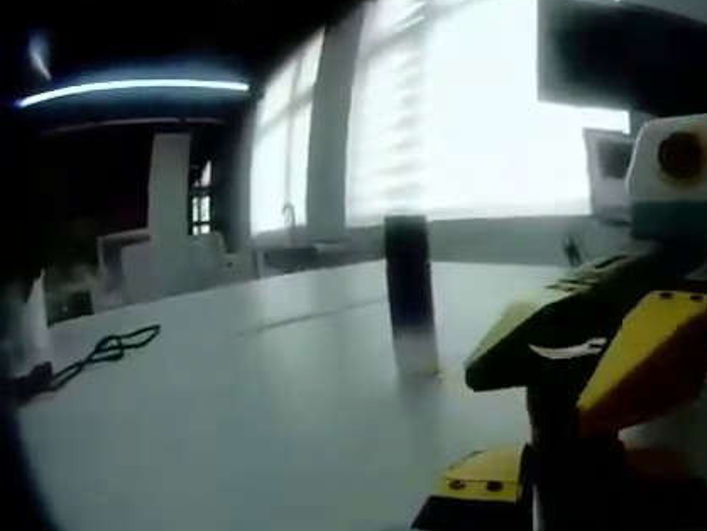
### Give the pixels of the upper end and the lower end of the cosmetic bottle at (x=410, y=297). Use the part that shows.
(x=405, y=215) and (x=420, y=377)

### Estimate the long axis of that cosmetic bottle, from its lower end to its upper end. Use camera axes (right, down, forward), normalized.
x=-0.09, y=-0.99, z=-0.09

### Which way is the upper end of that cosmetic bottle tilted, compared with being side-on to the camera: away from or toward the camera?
toward the camera

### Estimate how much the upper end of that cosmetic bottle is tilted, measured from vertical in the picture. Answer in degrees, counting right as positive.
-5

